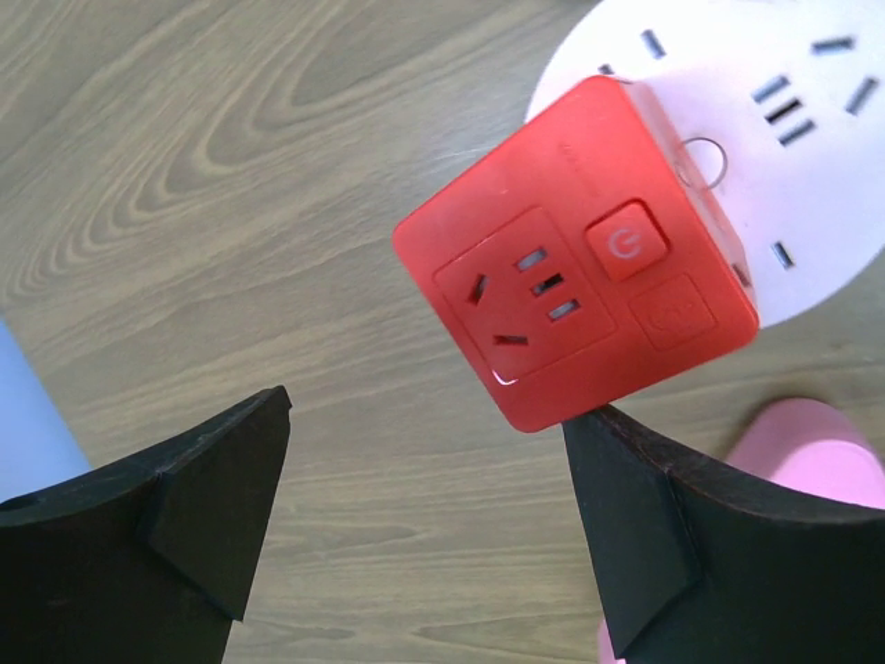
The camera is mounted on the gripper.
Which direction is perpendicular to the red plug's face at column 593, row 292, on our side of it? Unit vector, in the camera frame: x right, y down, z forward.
(-0.27, 0.47, -0.84)
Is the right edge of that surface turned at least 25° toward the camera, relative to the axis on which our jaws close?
no
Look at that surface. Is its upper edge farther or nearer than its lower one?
nearer
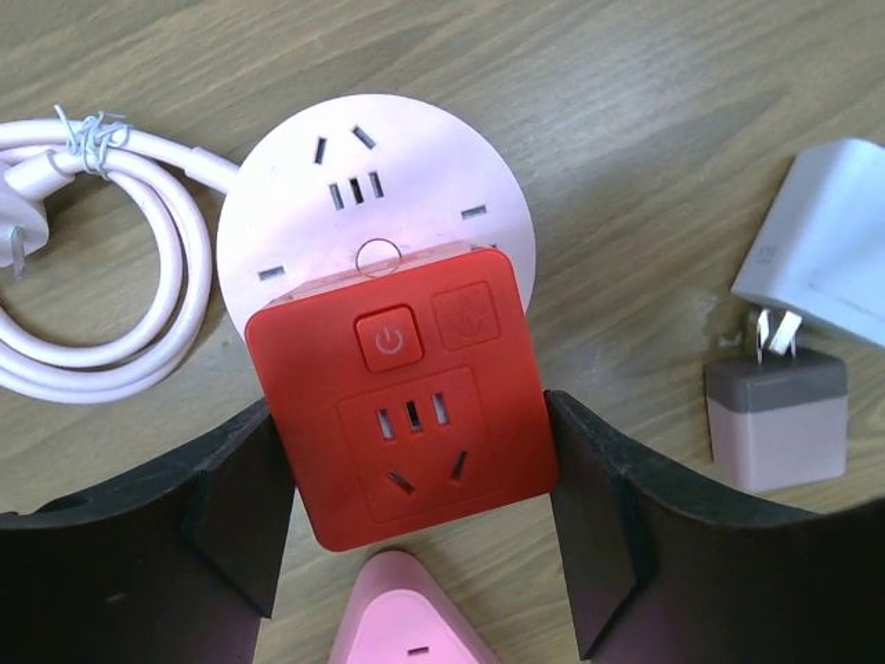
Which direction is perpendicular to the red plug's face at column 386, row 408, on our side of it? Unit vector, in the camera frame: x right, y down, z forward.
(0.04, 0.16, -0.99)
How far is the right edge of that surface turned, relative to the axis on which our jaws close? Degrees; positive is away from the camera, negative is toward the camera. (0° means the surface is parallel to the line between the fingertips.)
3
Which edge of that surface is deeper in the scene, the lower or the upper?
lower
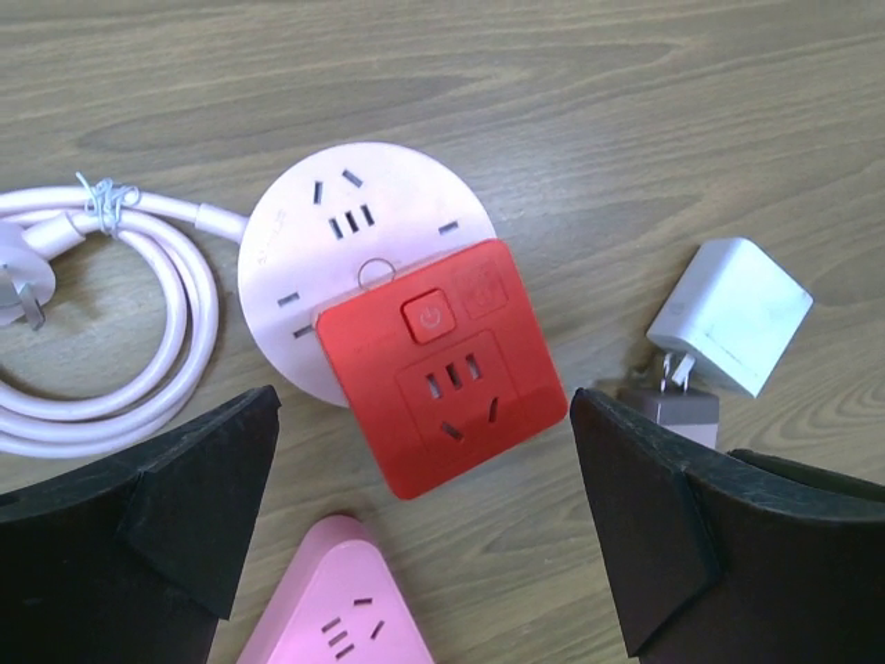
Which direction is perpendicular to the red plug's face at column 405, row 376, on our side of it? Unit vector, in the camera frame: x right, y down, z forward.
(0.25, 0.08, -0.96)
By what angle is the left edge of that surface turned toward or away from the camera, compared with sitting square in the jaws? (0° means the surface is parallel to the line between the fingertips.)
toward by 15°
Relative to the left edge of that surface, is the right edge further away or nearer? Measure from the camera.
further away
